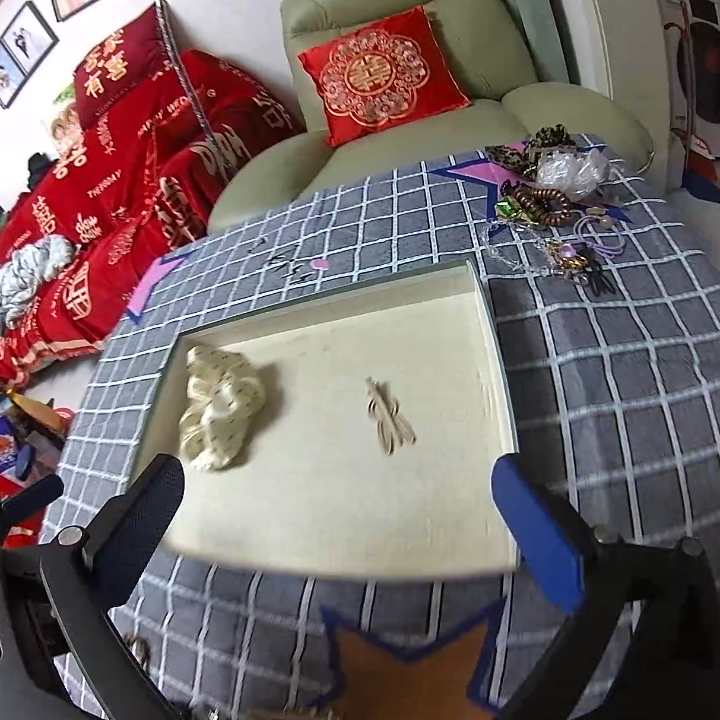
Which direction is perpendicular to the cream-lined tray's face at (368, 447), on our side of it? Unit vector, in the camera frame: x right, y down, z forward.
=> [-0.34, -0.54, -0.77]
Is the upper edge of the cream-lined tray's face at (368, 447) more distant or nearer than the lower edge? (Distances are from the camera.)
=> more distant
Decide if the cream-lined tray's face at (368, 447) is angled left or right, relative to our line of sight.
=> left
